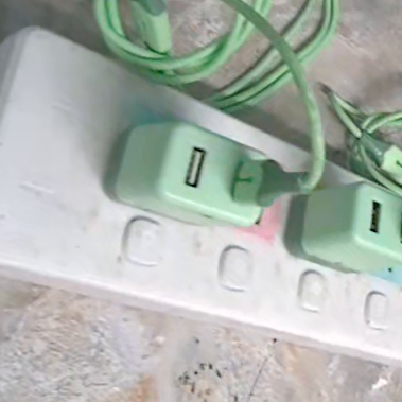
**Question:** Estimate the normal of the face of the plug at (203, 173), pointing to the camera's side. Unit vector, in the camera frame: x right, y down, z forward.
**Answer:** [0.46, -0.01, -0.89]

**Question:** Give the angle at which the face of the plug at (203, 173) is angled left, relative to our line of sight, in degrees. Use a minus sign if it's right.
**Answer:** -27

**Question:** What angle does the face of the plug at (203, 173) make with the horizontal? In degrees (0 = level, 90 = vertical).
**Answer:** 8°

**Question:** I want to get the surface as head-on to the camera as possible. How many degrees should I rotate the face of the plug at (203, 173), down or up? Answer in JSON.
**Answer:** {"turn": "down", "degrees": 2}

